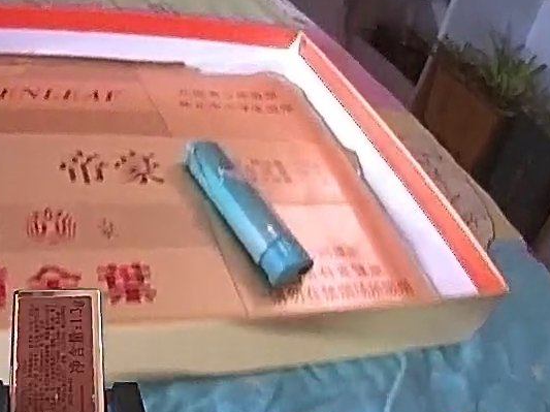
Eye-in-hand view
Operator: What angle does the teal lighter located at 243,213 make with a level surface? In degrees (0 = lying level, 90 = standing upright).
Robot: 3 deg
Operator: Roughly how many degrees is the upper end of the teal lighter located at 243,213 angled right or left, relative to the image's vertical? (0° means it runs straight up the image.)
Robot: 37 deg left
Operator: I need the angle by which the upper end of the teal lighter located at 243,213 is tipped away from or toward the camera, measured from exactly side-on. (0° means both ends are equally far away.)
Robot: 31 deg away
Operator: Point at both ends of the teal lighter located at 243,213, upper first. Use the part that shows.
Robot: 189,144 and 295,284
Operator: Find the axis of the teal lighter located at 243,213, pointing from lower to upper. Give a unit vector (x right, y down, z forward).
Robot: (-0.55, -0.68, 0.49)
